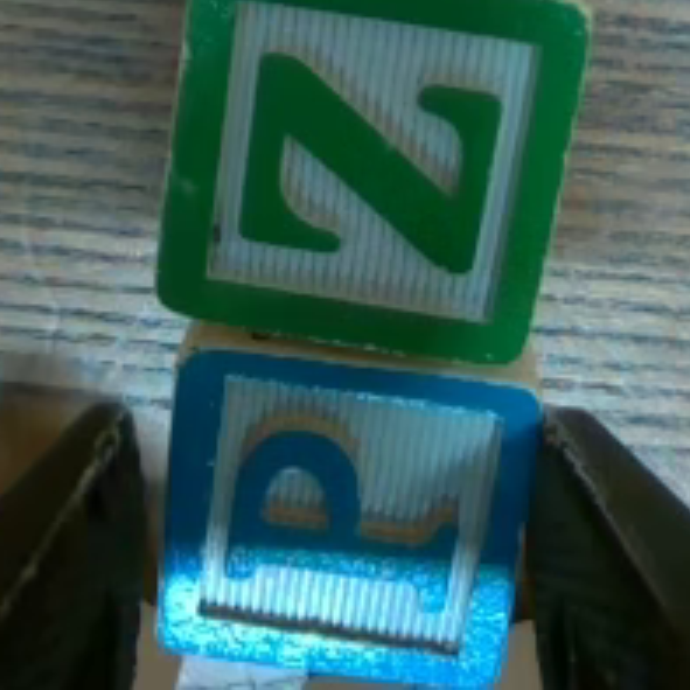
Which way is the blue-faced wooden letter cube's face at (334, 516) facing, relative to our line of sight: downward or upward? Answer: Downward
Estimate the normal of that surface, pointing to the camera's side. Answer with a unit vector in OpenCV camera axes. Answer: (-0.05, 0.44, -0.90)
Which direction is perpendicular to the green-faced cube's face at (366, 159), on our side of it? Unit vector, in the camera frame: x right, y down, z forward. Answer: (-0.05, 0.47, -0.88)
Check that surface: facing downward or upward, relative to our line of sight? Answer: Downward
